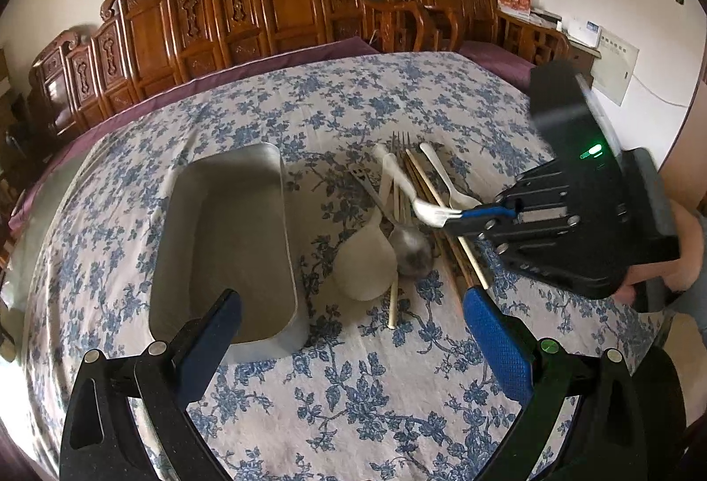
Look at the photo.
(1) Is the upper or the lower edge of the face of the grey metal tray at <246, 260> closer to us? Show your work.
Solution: Normal (right, down, forward): x=-0.03, y=-0.55, z=-0.84
Result: lower
